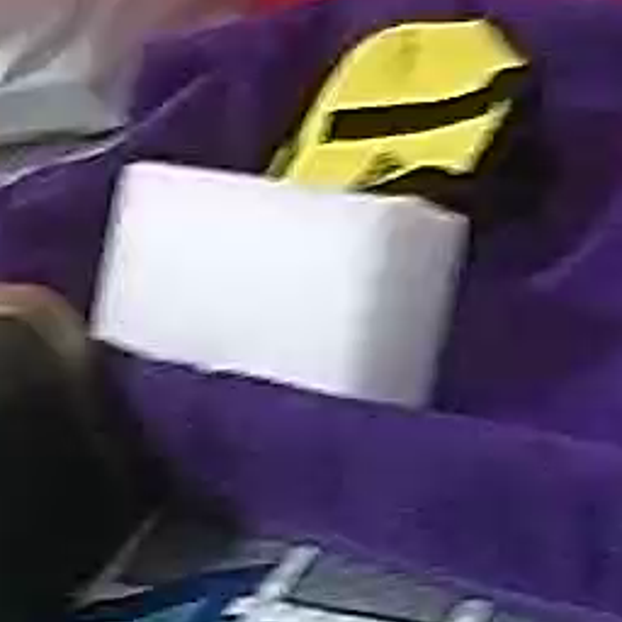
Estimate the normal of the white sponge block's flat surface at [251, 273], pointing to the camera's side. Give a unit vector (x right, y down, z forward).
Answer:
x=-0.60, y=-0.20, z=-0.78
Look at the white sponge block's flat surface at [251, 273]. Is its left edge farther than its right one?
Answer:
Yes
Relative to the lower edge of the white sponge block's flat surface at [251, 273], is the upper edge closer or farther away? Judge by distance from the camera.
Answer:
Farther away
